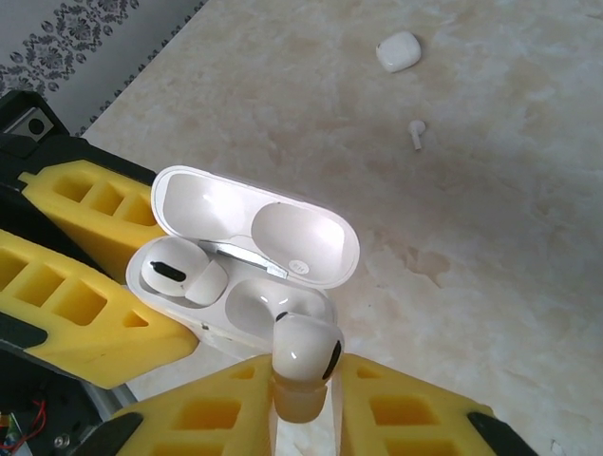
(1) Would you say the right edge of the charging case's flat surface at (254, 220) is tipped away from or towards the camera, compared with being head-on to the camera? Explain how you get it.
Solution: Normal (right, down, forward): [-0.30, 0.27, -0.92]
Result: towards
